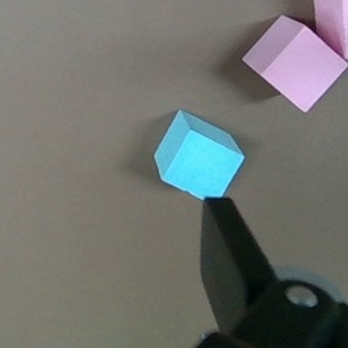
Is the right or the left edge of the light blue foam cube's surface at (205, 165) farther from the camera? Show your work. Normal (right, down, forward): (0.18, 0.40, -0.90)
Result: Right.
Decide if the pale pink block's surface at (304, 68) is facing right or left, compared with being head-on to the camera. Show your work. Normal (right, down, forward): (0.16, 0.39, -0.91)
Result: Right.
